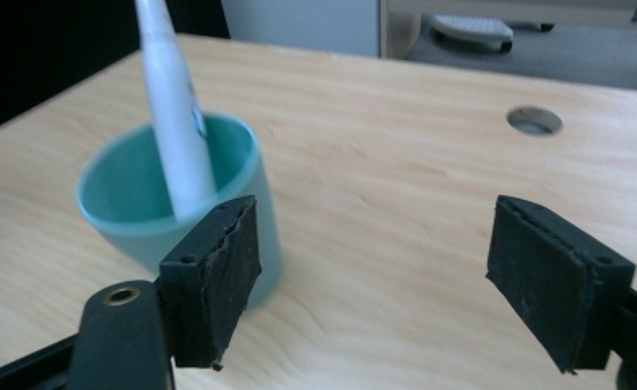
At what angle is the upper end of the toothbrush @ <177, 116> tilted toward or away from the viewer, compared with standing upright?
33° away from the viewer

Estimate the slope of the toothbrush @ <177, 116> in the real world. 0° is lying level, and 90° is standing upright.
55°

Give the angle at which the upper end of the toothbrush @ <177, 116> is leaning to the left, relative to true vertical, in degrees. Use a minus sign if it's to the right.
-15

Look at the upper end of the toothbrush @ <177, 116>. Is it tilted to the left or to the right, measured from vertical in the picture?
to the left

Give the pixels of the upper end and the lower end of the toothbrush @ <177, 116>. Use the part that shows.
<152, 0> and <199, 216>

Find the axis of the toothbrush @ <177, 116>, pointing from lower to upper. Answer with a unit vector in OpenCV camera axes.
x=-0.15, y=-0.97, z=-0.17

